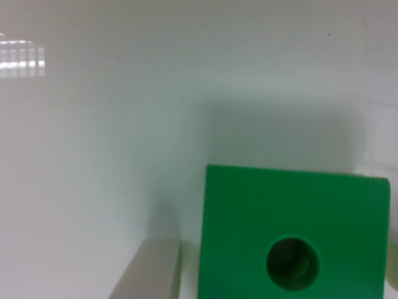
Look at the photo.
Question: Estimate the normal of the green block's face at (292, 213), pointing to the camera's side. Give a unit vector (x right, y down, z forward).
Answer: x=0.00, y=-0.03, z=-1.00

